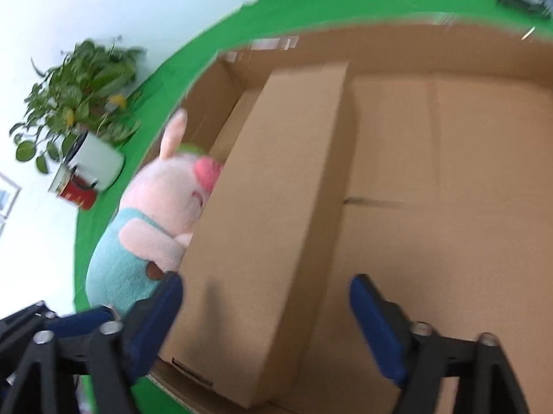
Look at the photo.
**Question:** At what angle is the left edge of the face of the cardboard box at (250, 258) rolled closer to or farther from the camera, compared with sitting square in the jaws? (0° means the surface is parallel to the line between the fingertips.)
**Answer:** farther from the camera by 23 degrees

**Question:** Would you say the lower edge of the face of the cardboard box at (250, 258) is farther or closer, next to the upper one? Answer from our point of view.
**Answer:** closer

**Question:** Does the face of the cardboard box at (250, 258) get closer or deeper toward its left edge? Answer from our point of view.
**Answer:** deeper

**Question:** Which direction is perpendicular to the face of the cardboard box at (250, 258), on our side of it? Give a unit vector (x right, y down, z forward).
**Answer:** x=-0.36, y=-0.49, z=-0.79

